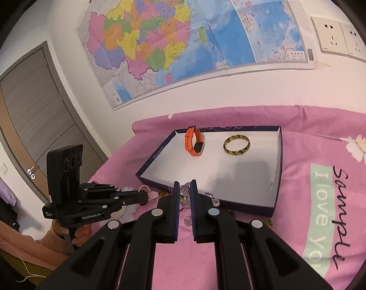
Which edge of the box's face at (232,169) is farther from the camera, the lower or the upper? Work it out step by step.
Normal (right, down, forward): (-0.40, -0.75, -0.52)
Result: Upper.
